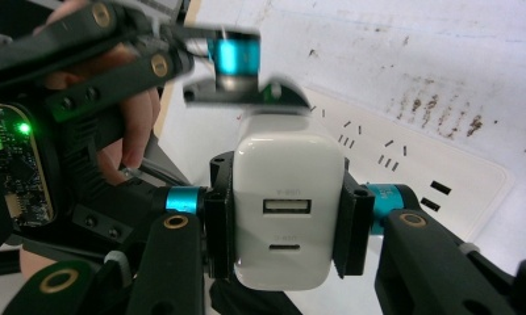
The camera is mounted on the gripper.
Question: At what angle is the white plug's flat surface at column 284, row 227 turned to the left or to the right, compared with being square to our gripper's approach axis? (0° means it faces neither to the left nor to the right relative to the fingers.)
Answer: left by 2°

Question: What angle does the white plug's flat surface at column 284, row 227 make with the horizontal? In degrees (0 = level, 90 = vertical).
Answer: 50°

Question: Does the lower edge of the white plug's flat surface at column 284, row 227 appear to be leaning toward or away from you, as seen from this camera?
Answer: away

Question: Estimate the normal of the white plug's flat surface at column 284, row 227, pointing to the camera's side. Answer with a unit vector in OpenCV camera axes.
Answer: [0.03, 0.29, -0.96]

